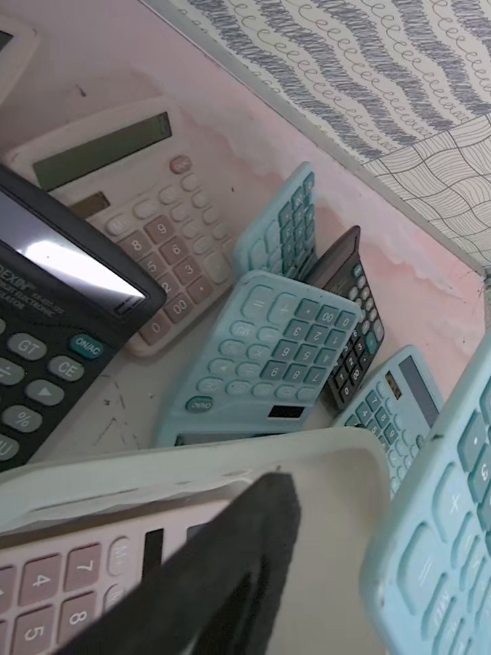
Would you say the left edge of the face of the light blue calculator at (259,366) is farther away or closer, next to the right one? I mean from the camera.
Closer.
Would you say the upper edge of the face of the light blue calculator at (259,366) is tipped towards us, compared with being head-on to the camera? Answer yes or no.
Yes.
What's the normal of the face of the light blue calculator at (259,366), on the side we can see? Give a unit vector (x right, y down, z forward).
x=0.43, y=0.48, z=-0.77
